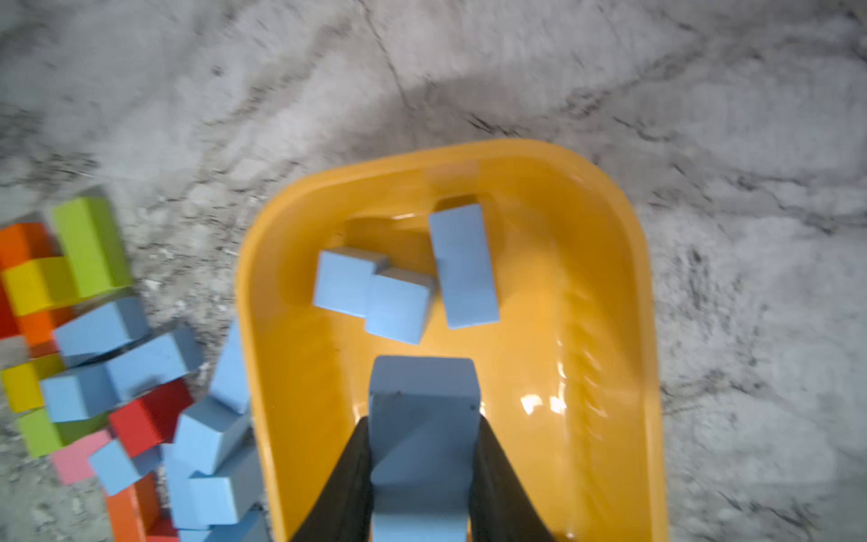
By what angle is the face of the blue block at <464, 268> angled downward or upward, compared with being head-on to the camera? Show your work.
Normal (right, down, forward): (-0.12, 0.11, -0.99)
Result: 6° down
